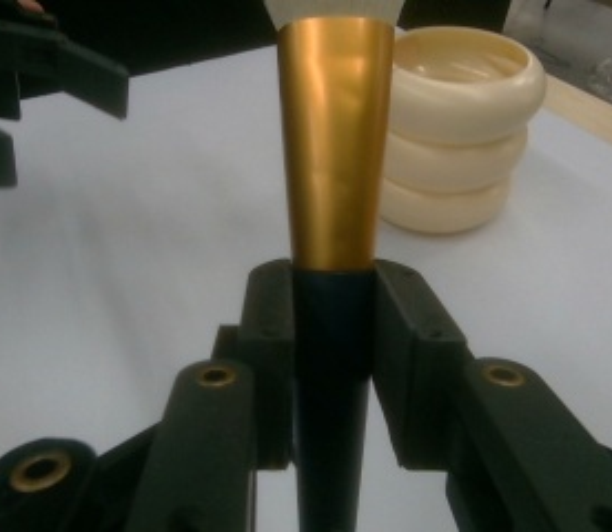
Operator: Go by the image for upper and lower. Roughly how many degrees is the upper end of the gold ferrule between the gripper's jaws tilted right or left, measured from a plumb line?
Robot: left by 3 deg
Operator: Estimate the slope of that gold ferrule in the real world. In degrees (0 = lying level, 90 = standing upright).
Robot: 61 deg
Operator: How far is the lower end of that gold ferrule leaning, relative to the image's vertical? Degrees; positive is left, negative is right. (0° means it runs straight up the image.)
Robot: 0
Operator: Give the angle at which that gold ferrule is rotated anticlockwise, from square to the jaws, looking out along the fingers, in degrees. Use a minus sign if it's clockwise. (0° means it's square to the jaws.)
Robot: 2
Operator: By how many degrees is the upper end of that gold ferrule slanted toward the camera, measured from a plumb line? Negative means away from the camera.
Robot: -29
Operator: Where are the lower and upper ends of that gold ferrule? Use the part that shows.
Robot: <332, 269> and <332, 18>
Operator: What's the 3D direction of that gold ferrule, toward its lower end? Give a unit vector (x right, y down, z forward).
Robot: [0.01, 0.96, 0.29]
